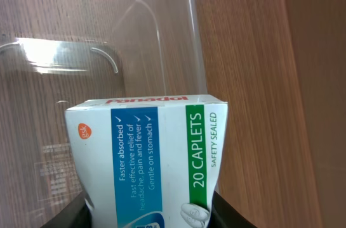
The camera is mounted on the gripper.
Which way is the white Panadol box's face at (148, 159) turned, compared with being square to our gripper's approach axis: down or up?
Up
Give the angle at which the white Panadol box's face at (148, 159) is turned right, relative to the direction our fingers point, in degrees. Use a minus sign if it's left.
4
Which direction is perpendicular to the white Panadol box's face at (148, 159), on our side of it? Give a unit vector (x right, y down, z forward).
[0.14, 0.07, -0.99]
